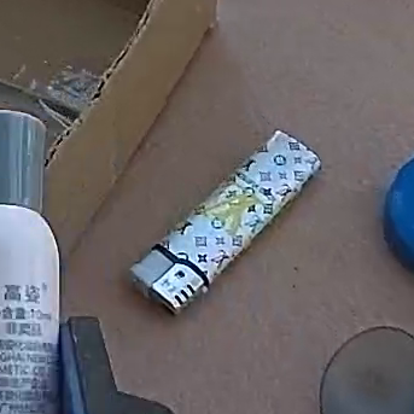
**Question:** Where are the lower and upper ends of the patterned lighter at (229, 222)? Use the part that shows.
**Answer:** (150, 299) and (304, 142)

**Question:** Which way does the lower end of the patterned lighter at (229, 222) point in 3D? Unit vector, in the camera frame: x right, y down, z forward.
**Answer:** x=-0.65, y=0.63, z=-0.42

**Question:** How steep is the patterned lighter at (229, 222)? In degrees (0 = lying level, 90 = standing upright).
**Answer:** 1 degree

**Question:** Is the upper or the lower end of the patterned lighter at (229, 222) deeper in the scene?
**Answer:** upper

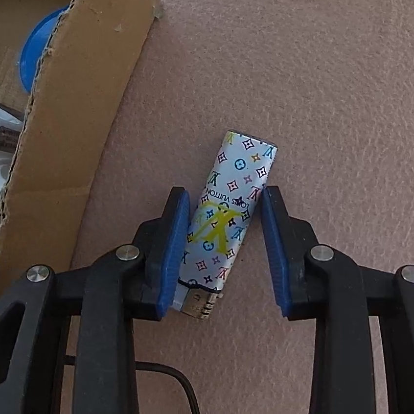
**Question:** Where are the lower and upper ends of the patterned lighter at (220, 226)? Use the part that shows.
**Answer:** (189, 315) and (250, 136)

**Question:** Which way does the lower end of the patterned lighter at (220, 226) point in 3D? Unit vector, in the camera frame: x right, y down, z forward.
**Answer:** x=-0.32, y=0.94, z=0.09

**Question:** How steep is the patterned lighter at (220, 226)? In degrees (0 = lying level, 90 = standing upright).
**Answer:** 1 degree

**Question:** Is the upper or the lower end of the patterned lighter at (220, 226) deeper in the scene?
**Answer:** lower

